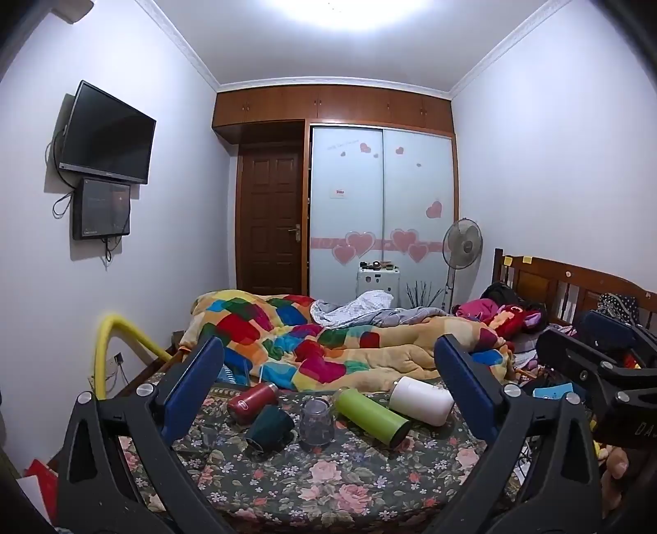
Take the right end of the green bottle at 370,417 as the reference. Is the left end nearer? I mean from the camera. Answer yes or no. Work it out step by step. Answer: Ends: left 337,392; right 403,439
Axis, right to left (right, down, forward): x=-0.60, y=-0.17, z=0.78
Result: No.
